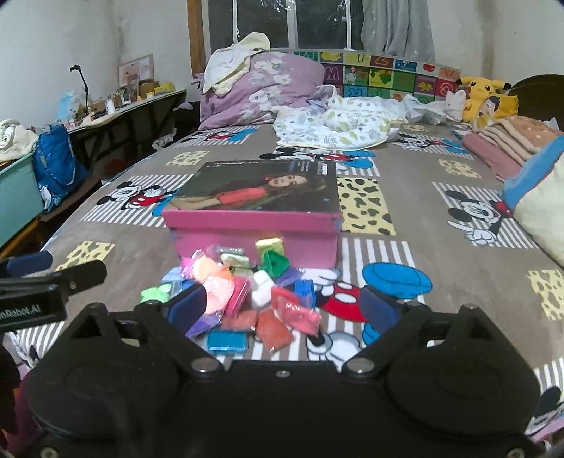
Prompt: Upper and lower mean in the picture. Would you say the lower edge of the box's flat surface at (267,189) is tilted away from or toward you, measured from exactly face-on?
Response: Toward

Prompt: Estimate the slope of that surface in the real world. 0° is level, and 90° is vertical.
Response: 0 degrees

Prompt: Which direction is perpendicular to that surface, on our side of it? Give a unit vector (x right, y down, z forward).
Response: x=-0.06, y=-0.81, z=-0.59

